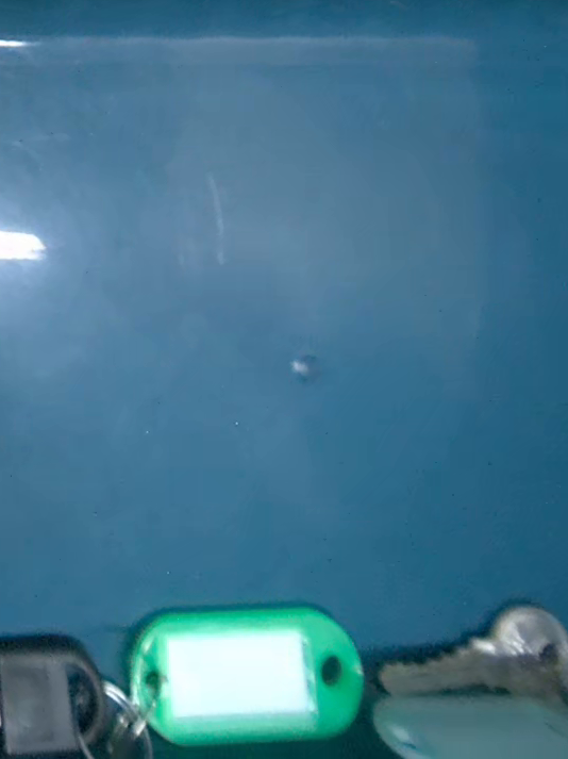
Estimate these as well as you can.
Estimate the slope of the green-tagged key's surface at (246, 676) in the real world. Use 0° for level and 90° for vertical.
12 deg
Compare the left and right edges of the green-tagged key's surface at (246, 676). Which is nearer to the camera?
left
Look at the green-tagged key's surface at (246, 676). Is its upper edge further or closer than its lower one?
closer
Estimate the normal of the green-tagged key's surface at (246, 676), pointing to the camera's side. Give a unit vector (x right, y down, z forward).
x=0.59, y=0.13, z=-0.79
